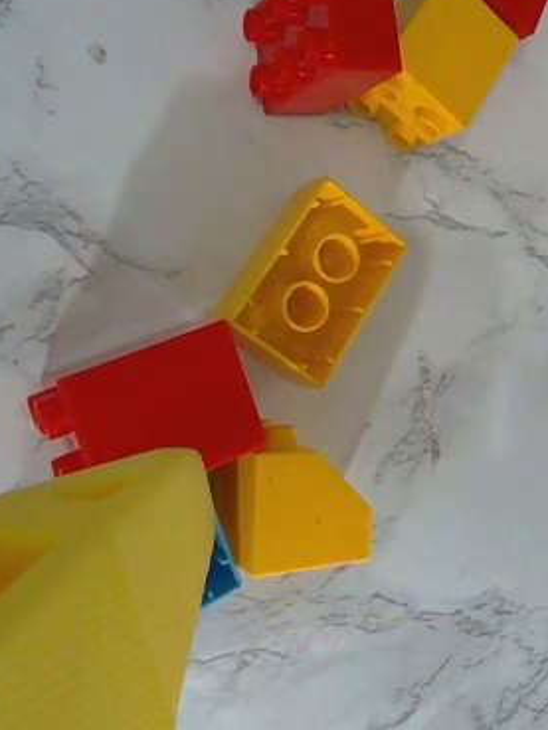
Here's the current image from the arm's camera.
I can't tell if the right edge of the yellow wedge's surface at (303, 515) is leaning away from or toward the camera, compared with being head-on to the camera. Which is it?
Away
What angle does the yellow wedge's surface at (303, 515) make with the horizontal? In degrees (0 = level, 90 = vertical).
2 degrees
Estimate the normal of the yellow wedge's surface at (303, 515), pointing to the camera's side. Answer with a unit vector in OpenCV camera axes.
(0.34, 0.03, -0.94)
